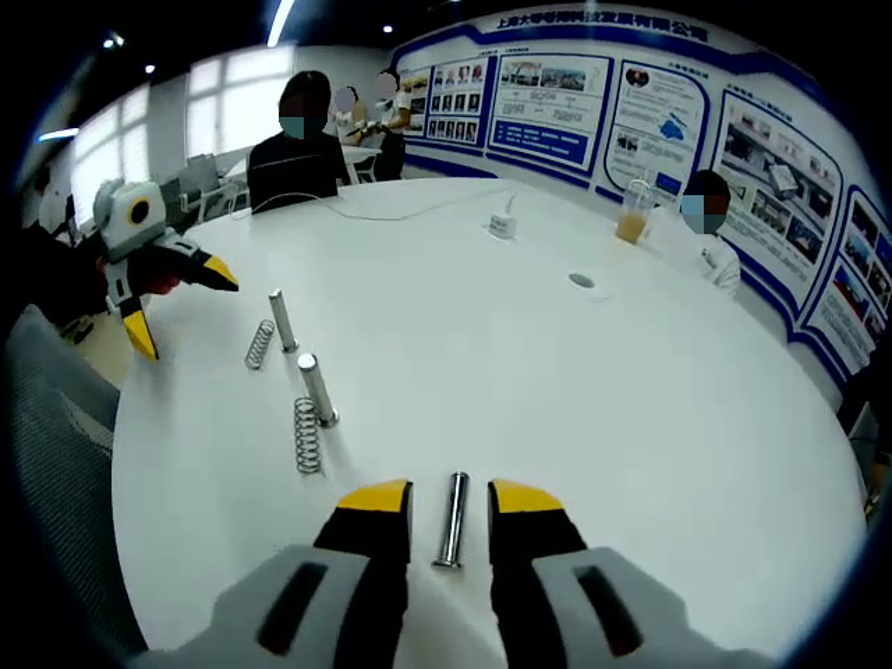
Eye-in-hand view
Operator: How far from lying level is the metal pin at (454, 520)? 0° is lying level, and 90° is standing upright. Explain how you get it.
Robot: Ends: lower (447, 567); upper (460, 471)
Axis, upper to lower (right, down, forward): x=-0.14, y=0.62, z=-0.77
Up: x=0.10, y=-0.76, z=-0.64
Result: 0°
